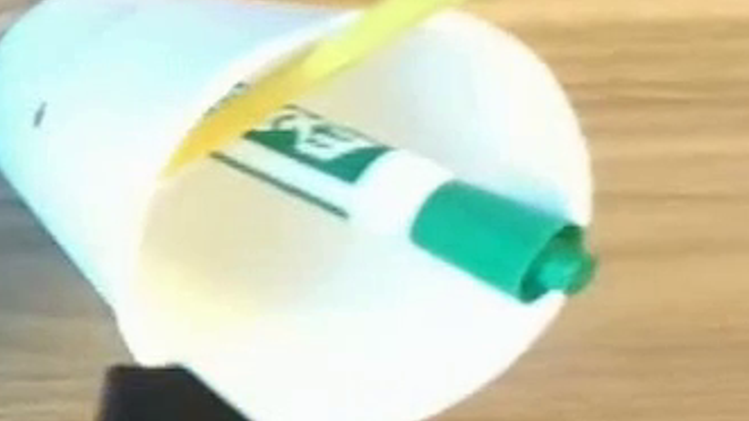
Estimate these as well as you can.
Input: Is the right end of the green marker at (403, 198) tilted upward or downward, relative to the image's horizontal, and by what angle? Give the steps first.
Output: Ends: right (588, 283); left (234, 121)
Result: 25 degrees down.
